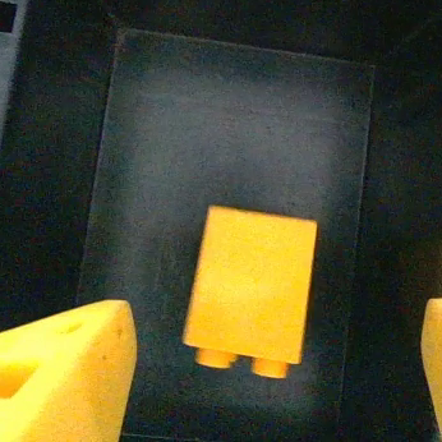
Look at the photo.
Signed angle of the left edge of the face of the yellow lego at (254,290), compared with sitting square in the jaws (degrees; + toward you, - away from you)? 2
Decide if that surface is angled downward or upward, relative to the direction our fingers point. Up.
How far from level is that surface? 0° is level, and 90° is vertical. 3°.
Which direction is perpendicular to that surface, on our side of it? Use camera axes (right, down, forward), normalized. (-0.07, 0.03, -1.00)
